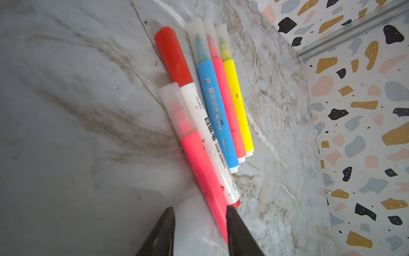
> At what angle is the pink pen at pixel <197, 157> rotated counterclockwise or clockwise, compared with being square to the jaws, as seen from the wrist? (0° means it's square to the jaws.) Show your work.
Ends: upper <166, 85>; lower <232, 239>
Axis, lower to upper (right, down, forward): [-0.40, -0.91, -0.12]
Fingers: [-0.03, -0.41, 0.91]
Result: 25 deg CCW.
